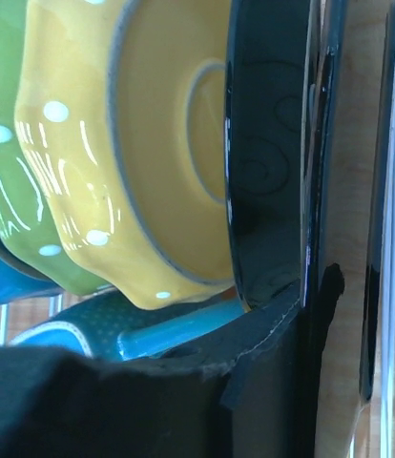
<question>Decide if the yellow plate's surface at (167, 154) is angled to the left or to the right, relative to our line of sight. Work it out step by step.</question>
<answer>Normal (right, down, forward): [0.83, 0.02, -0.56]
Result: right</answer>
